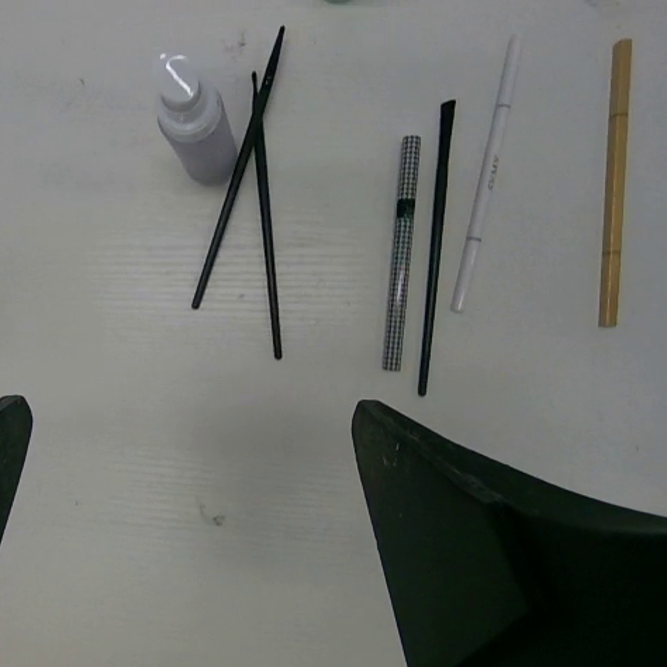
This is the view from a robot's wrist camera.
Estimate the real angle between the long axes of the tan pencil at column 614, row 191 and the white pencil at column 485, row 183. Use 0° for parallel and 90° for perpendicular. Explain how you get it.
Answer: Ends: upper column 622, row 39; lower column 608, row 327
Axis, lower to upper (right, down, forward): x=0.04, y=-1.00, z=0.02
Other ends: upper column 518, row 35; lower column 456, row 311
Other axis, lower to upper: x=0.21, y=-0.98, z=0.04
Result: 10°.
